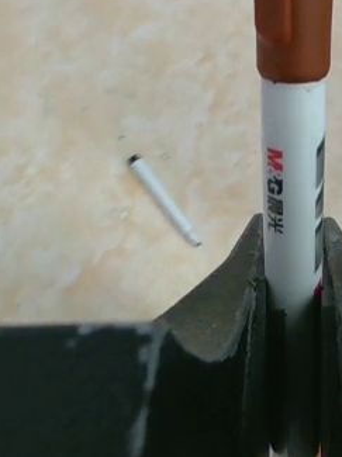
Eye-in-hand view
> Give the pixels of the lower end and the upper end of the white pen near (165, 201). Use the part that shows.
(198, 245) and (131, 156)
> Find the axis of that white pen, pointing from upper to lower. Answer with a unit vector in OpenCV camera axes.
[0.59, 0.80, -0.11]
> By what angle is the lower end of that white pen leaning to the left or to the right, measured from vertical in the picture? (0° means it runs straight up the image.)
37 degrees right
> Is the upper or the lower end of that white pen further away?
upper
